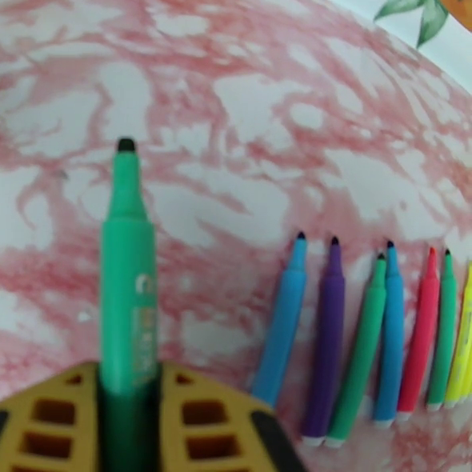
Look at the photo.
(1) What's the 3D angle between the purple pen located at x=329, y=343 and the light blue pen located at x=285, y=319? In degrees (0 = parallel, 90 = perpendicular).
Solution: 9°
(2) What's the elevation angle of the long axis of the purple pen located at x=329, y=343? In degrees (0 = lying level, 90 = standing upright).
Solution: 0°
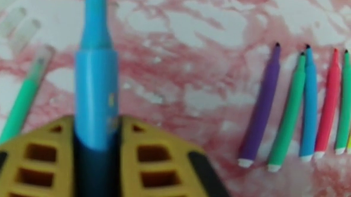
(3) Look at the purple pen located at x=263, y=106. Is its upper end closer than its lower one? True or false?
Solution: false
